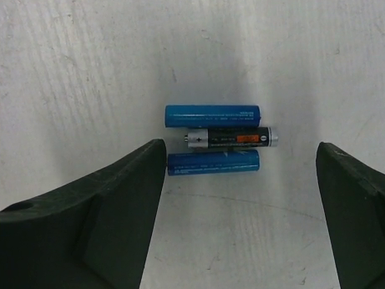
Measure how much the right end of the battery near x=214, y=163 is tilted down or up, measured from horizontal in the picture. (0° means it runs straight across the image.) 4 deg up
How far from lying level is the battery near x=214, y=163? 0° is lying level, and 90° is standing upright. 1 deg
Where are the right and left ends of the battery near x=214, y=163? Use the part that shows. x=259, y=159 and x=167, y=166
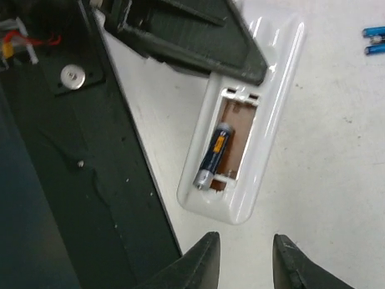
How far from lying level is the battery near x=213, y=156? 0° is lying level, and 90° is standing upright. 14 deg
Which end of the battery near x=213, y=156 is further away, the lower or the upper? upper
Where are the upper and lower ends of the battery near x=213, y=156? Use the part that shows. x=226, y=123 and x=199, y=189
